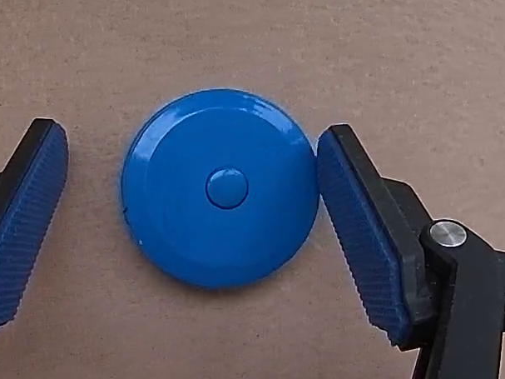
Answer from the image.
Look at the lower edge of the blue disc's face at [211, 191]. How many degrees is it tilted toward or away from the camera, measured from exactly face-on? away from the camera by 1 deg
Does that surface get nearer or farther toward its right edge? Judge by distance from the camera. farther
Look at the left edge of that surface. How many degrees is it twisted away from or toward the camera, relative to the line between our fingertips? toward the camera by 6 deg
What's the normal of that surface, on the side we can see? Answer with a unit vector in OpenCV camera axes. [0.24, 0.01, -0.97]
